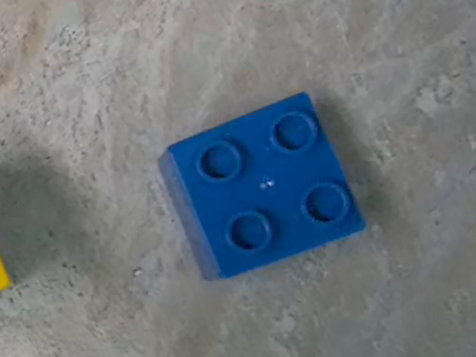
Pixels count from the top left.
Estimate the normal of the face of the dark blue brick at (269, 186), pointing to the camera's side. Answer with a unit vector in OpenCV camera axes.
(0.21, -0.11, -0.97)
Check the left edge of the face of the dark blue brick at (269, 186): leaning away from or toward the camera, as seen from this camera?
toward
